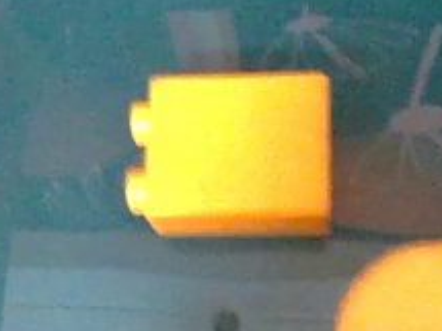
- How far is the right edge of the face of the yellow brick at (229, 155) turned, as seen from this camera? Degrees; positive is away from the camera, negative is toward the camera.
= -8
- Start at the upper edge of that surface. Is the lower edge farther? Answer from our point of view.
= No.
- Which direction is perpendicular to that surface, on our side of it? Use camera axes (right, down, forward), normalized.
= [-0.14, -0.33, -0.93]
